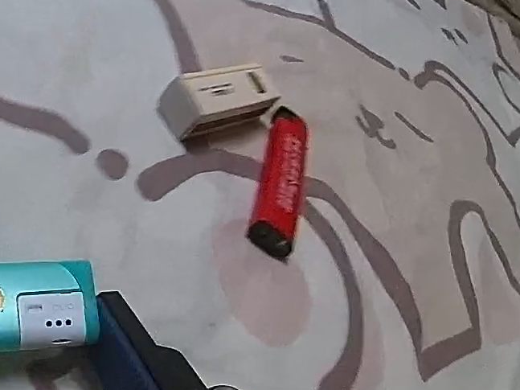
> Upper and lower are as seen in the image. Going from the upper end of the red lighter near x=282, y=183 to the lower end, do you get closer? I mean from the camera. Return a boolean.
true
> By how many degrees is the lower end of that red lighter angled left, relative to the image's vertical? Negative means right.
9
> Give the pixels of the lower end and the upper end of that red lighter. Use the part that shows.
x=268, y=256 and x=291, y=108
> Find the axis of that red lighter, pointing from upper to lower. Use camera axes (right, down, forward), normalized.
(-0.15, 0.64, -0.75)
